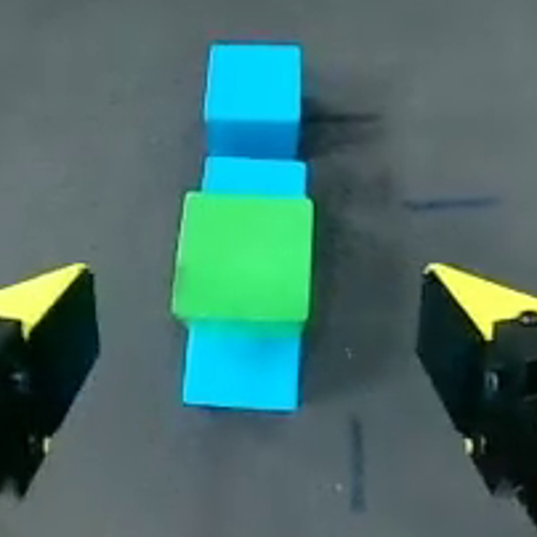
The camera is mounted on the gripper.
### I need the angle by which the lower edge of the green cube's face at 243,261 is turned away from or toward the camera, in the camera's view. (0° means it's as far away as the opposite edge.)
14° toward

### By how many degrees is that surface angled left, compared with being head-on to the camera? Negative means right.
3

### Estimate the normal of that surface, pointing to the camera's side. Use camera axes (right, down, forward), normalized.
[-0.01, -0.23, -0.97]

